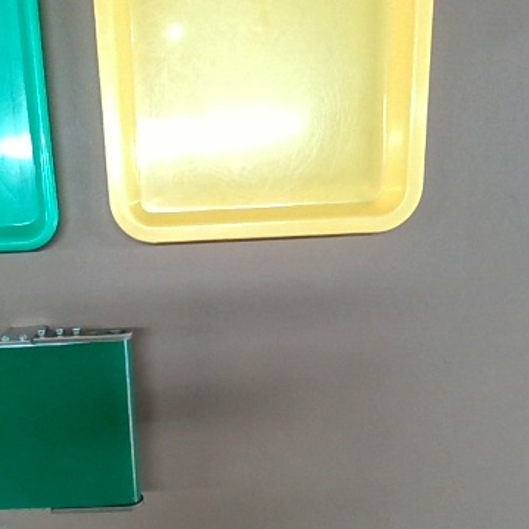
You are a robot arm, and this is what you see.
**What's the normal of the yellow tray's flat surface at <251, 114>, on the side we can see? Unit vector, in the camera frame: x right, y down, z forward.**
[0.14, 0.11, -0.98]

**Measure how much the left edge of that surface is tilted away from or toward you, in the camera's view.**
7 degrees toward me

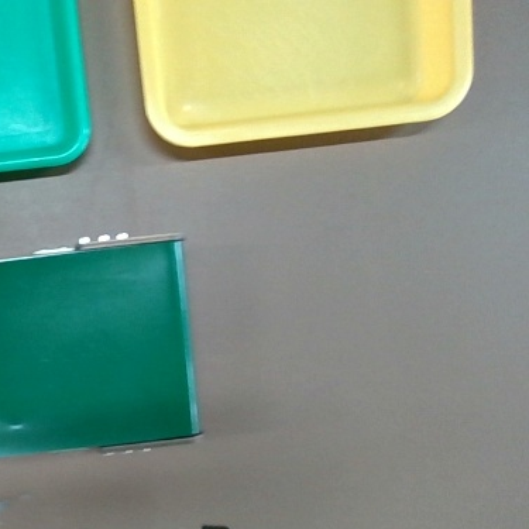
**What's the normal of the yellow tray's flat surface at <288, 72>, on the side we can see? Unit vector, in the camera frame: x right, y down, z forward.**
[0.31, -0.04, -0.95]

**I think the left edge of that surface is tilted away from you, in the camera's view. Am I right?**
no

